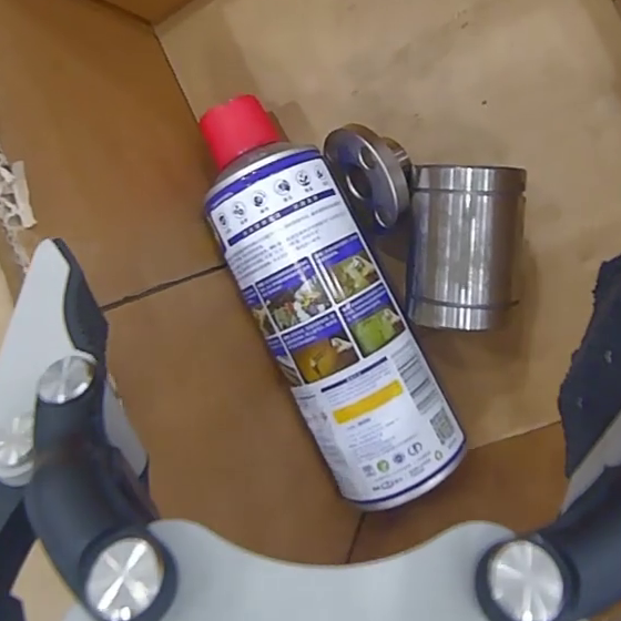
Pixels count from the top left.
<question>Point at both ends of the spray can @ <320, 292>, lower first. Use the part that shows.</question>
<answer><420, 498> and <227, 100></answer>
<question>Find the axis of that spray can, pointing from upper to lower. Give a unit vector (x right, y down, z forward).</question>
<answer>x=0.44, y=0.90, z=0.04</answer>
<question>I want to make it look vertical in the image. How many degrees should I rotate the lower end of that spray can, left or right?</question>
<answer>Turn it 26 degrees left</answer>
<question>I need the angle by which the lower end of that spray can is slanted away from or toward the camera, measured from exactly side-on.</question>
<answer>2 degrees away</answer>
